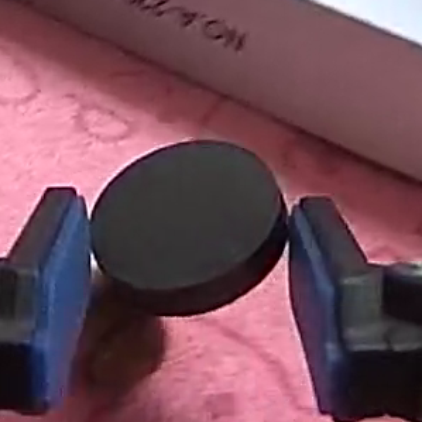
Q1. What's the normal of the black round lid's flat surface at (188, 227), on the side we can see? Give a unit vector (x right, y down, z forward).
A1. [-0.15, -0.63, -0.76]

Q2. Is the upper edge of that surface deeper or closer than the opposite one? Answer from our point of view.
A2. Deeper

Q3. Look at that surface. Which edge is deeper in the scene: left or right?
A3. The left edge

